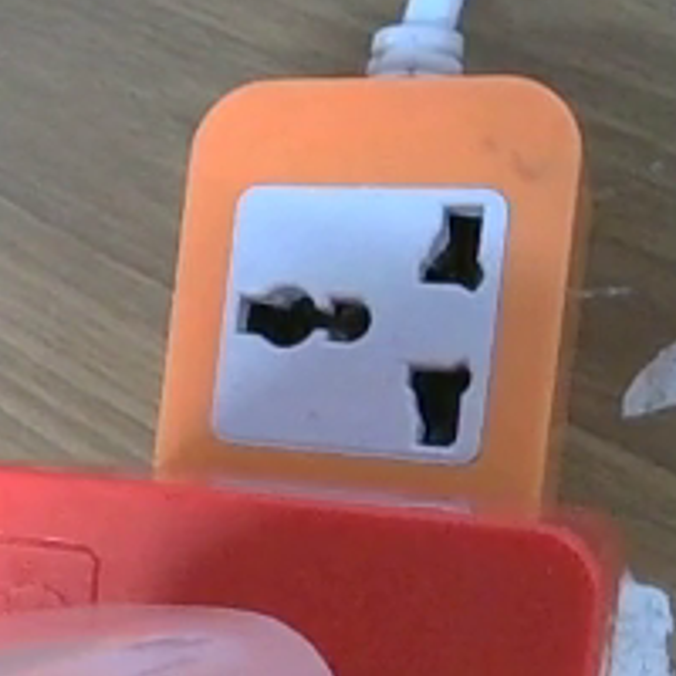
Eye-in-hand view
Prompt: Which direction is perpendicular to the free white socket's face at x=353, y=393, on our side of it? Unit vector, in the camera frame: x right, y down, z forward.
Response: x=-0.18, y=-0.15, z=-0.97

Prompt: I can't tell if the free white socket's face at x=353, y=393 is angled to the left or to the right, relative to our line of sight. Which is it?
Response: To the left.

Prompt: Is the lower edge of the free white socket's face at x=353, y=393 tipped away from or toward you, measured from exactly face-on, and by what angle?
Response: Toward me by 7°.

